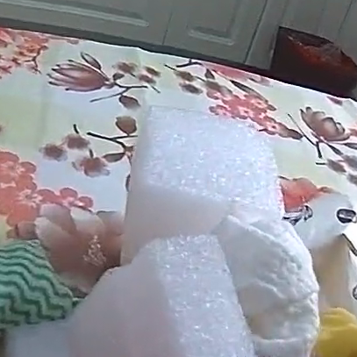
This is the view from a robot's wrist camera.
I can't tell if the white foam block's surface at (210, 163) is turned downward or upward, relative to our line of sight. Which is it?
Up

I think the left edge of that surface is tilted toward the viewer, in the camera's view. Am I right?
Yes

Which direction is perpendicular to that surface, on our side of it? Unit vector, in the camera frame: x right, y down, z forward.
(0.22, -0.77, -0.60)

